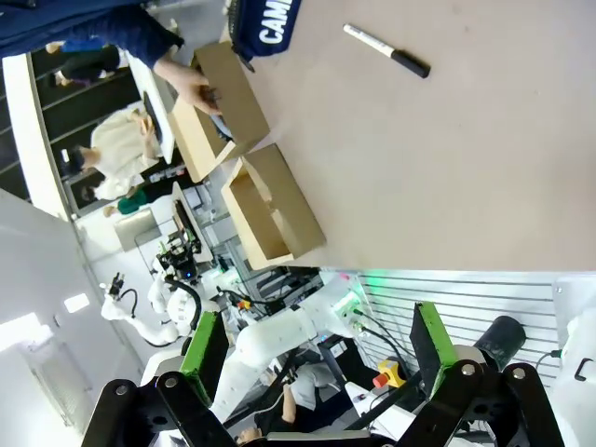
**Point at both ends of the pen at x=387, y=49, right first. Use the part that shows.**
x=429, y=74 and x=343, y=25

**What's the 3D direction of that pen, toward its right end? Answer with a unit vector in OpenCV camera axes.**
[0.53, 0.68, -0.50]

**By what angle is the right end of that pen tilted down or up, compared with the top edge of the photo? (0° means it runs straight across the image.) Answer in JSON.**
{"direction": "down", "degrees": 30}

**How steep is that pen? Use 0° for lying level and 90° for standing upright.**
3°.

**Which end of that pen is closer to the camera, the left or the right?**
Right.

